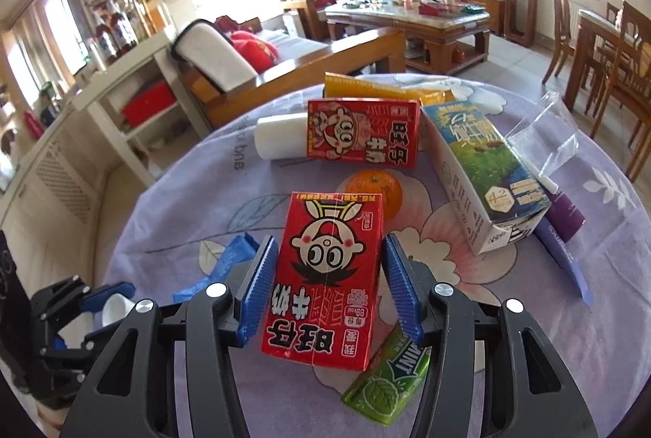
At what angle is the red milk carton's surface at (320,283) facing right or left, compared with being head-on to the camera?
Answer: 9° left.
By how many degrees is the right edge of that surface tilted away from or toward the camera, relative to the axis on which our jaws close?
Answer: 8° toward the camera.
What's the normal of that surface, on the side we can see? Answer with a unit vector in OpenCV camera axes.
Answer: (-0.14, -0.34, -0.93)
